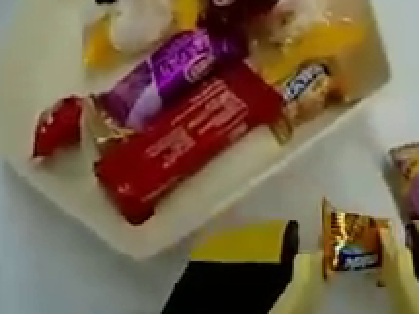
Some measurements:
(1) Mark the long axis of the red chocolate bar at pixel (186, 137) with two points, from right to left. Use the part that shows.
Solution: (266, 79) and (108, 196)
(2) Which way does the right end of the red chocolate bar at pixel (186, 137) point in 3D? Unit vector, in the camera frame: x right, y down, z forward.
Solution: (0.80, -0.60, 0.04)
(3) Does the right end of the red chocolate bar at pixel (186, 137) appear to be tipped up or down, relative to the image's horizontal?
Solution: up
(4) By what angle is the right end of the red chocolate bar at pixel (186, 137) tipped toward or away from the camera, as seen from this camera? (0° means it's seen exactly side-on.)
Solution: away by 2 degrees
